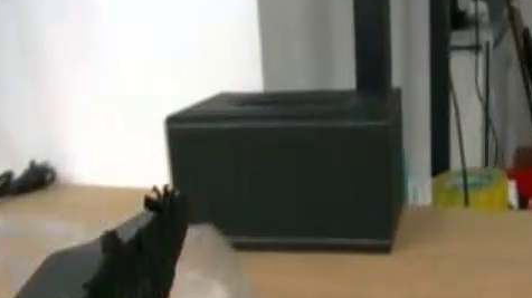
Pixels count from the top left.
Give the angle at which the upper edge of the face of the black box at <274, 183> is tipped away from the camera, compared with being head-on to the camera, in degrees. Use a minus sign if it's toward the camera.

-26

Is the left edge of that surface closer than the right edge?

No.

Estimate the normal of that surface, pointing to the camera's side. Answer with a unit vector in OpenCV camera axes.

(-0.31, 0.37, -0.88)

